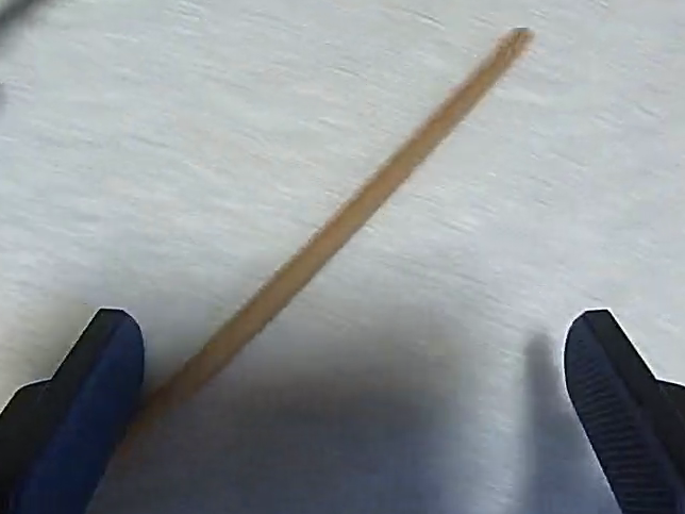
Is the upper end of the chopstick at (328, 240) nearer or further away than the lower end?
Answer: Further away
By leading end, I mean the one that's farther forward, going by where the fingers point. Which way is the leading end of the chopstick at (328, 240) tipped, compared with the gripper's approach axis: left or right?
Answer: Right
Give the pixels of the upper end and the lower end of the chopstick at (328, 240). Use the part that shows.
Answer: (529, 30) and (124, 443)
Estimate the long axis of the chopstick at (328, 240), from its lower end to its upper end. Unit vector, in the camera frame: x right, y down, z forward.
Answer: [0.62, -0.66, 0.42]
